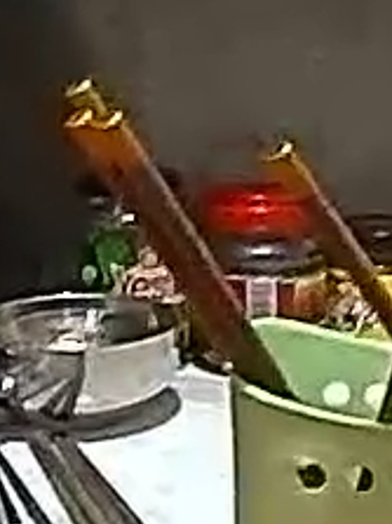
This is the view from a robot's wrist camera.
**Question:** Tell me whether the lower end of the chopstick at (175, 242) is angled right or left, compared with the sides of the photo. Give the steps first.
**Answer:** Ends: lower (275, 401); upper (70, 86)
Result: right

